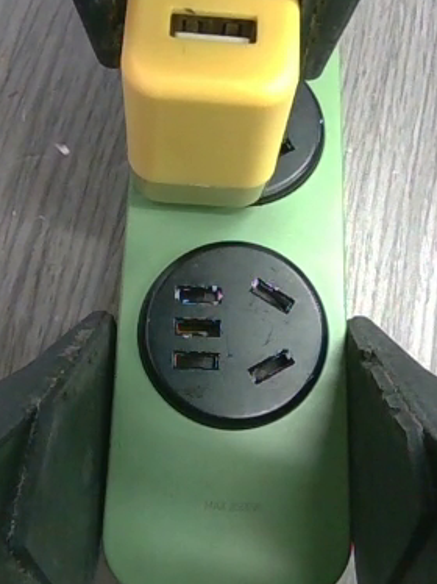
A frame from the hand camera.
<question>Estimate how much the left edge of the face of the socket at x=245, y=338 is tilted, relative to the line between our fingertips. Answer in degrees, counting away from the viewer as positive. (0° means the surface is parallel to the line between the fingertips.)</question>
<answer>-3</answer>
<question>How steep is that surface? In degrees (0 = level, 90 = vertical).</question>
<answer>6°.</answer>
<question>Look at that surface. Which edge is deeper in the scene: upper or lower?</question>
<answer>Upper.</answer>
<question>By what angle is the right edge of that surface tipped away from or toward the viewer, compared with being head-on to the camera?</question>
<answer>4° away.</answer>
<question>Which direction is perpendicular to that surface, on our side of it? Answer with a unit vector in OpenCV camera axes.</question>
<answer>[0.02, -0.23, -0.97]</answer>
